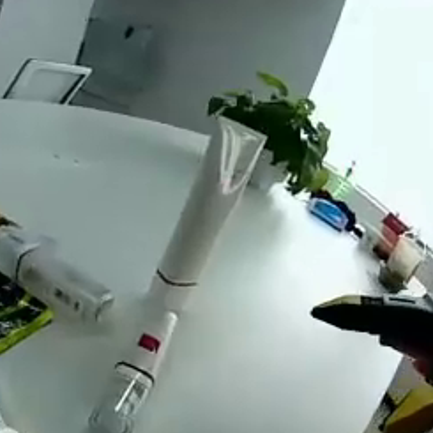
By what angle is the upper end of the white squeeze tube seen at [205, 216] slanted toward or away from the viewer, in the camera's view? 15 deg toward the viewer
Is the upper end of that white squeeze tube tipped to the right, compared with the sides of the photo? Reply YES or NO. YES
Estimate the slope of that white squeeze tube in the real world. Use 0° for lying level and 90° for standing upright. 86 deg
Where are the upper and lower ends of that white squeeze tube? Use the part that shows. [246, 126] and [160, 305]
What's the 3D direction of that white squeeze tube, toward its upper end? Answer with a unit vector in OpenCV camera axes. [0.45, -0.86, -0.23]
